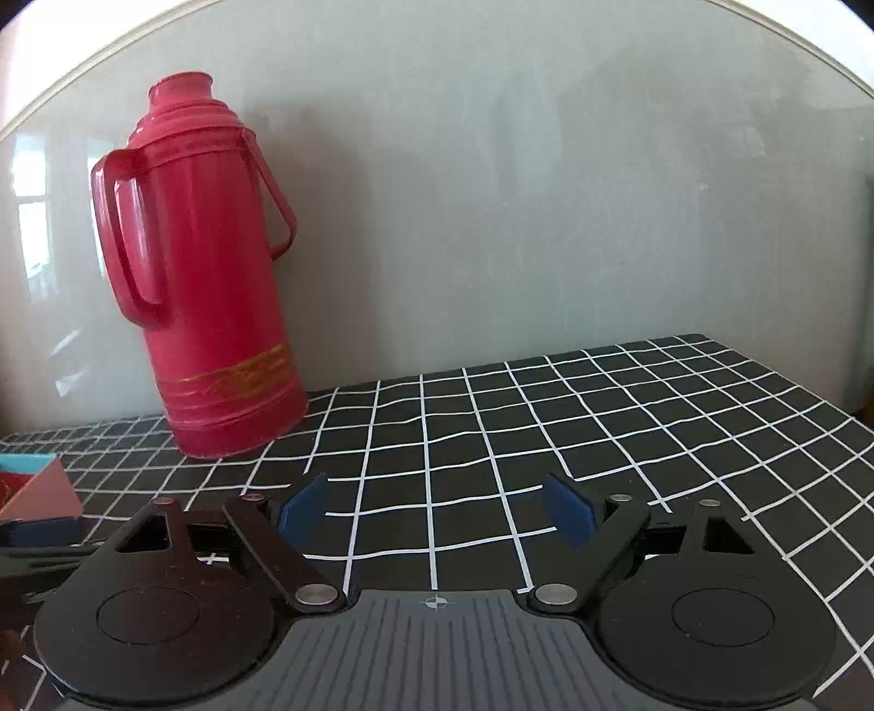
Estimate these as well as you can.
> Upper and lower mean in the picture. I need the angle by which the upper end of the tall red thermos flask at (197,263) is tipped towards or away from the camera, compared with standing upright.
0°
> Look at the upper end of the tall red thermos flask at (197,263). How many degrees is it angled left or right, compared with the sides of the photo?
Left by 12°
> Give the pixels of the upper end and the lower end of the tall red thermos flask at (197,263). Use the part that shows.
(174,74) and (251,447)
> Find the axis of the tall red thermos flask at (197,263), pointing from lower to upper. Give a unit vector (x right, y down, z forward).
(-0.13, -0.93, -0.33)
